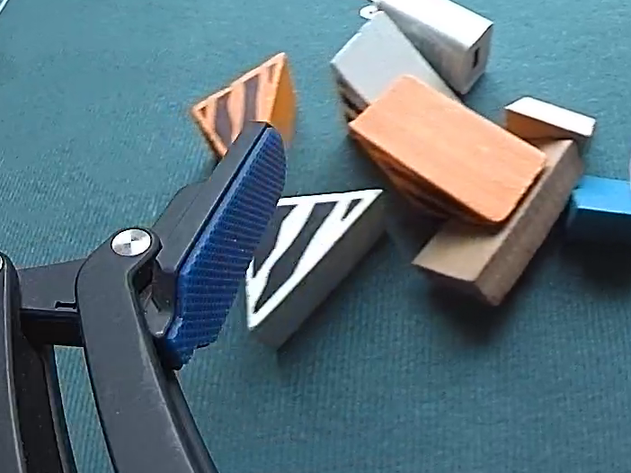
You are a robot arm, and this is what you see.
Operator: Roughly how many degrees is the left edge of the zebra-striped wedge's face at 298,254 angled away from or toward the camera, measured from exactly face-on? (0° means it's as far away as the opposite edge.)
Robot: 12° away from the camera
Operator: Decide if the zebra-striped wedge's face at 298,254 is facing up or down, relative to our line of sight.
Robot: up
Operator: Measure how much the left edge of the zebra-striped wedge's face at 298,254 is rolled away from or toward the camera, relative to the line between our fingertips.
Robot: 1° toward the camera
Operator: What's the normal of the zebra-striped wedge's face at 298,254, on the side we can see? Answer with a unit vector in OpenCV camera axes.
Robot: [-0.17, -0.38, -0.91]
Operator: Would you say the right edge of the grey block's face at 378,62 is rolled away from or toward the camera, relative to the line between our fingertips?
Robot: away from the camera
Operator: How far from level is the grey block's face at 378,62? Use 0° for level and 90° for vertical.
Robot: 43°
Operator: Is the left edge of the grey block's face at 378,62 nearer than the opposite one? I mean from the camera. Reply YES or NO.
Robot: YES
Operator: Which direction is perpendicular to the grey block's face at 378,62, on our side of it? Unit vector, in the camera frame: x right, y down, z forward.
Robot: [0.41, 0.05, -0.91]
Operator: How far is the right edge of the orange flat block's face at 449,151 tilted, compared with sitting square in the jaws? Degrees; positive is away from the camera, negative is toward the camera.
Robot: 2
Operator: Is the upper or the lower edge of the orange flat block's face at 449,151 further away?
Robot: the upper edge
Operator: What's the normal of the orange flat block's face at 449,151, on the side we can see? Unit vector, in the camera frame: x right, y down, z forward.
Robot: [-0.16, -0.38, -0.91]
